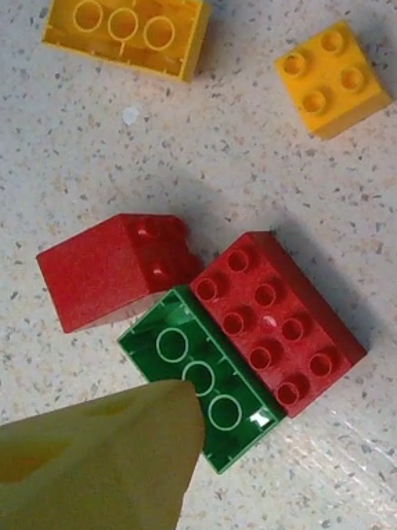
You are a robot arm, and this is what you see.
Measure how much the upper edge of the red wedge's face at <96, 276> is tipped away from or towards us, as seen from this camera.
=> towards us by 5°
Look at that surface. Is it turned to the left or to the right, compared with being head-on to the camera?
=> to the left
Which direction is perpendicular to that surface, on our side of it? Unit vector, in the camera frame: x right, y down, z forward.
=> (-0.53, 0.06, -0.85)
